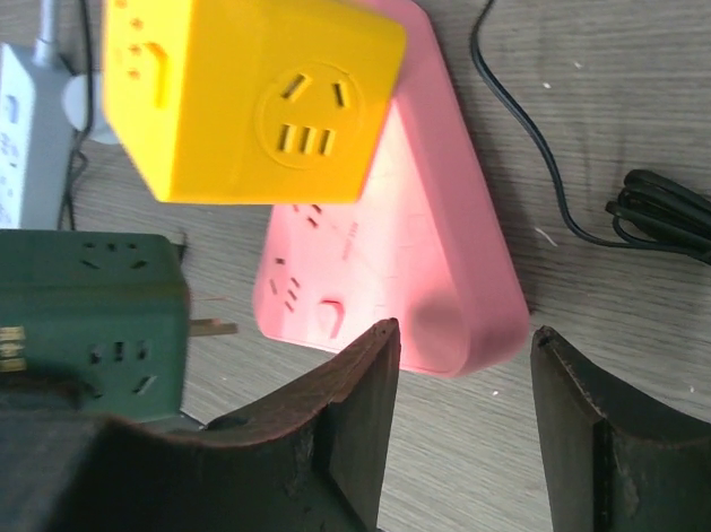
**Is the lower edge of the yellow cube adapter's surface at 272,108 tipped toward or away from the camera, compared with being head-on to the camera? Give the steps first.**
Normal (right, down, forward): x=0.48, y=0.57, z=-0.67
Result: Away from the camera

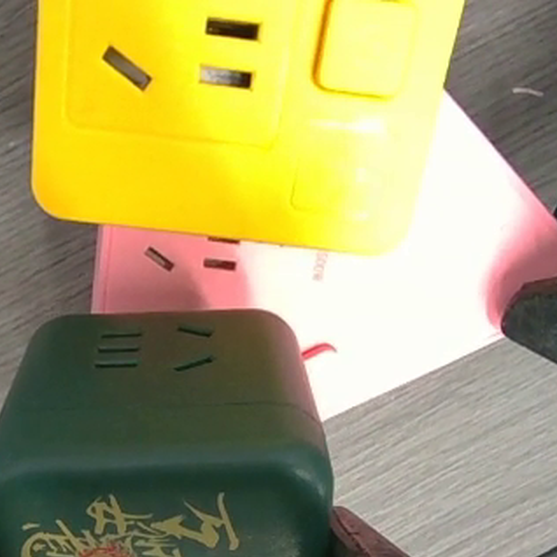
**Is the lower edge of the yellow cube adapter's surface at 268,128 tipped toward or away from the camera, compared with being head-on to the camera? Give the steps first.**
Normal (right, down, forward): x=0.19, y=0.34, z=-0.92
Result: Away from the camera

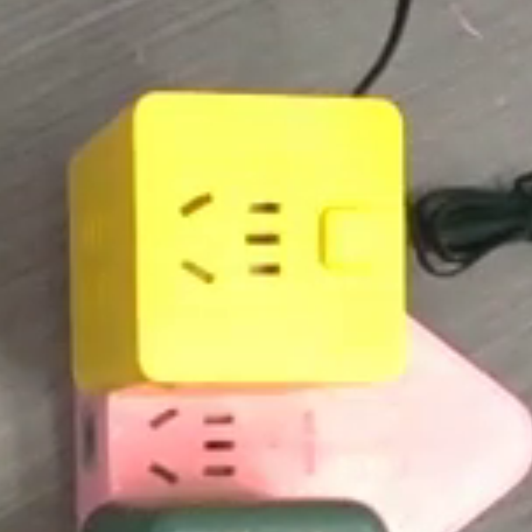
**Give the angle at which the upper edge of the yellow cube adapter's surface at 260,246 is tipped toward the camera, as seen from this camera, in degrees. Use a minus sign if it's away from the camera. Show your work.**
Normal (right, down, forward): x=0.35, y=-0.11, z=-0.93
Result: -8

